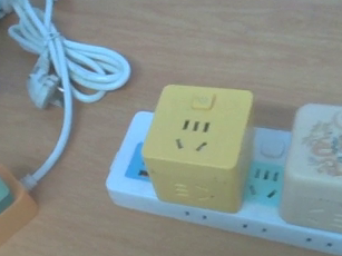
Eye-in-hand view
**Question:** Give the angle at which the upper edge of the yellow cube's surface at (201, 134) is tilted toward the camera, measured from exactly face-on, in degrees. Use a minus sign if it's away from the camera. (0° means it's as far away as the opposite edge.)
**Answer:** -36

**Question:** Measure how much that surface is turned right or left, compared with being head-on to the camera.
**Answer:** Left by 7 deg

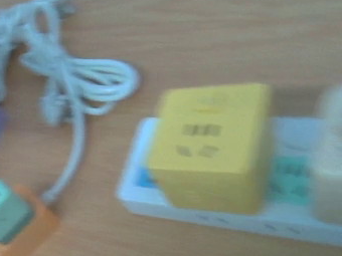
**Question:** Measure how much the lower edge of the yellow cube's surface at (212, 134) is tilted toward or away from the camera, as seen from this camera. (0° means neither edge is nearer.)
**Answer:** Toward the camera by 33 deg

